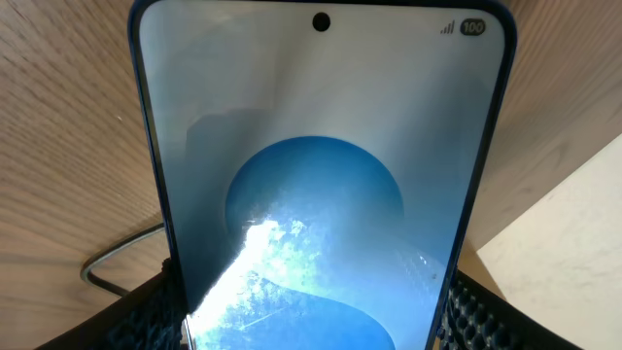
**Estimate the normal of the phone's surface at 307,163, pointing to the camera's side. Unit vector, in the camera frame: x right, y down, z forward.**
(-0.03, 0.38, -0.93)

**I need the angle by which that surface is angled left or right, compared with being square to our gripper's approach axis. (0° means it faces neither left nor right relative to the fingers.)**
left by 1°

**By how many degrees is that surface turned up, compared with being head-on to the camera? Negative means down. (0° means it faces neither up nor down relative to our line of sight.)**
-20

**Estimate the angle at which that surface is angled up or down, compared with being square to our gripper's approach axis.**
up by 4°

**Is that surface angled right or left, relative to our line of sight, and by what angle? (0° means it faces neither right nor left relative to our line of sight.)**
left by 3°

